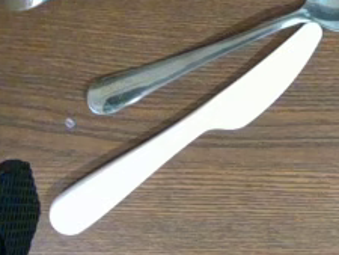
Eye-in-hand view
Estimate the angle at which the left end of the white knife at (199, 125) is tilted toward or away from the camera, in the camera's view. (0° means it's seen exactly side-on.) 9 deg away.
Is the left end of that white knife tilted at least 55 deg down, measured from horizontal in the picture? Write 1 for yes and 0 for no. 0
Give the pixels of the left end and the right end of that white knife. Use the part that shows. (51, 224) and (328, 39)
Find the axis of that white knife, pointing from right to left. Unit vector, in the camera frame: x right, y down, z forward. (-0.82, 0.54, 0.20)
